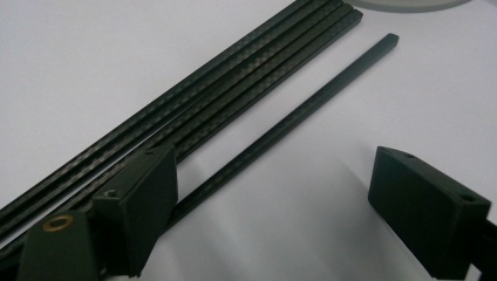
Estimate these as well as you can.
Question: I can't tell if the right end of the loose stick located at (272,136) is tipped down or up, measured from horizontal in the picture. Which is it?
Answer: Up.

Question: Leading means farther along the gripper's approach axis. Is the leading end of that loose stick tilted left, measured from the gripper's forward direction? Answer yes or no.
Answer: No.

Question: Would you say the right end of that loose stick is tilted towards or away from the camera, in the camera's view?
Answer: Away from the camera.

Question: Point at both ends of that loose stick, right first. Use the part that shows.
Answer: (397,36) and (159,226)

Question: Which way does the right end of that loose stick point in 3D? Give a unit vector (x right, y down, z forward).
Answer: (0.76, -0.59, 0.26)

